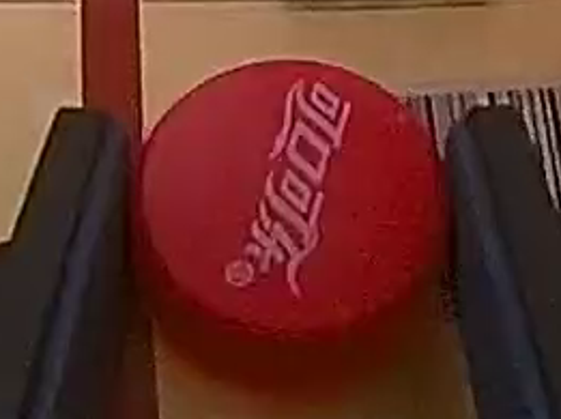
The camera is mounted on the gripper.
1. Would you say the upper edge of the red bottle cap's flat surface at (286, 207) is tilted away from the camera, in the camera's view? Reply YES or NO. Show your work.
Normal (right, down, forward): x=0.01, y=-0.34, z=-0.94
Result: YES
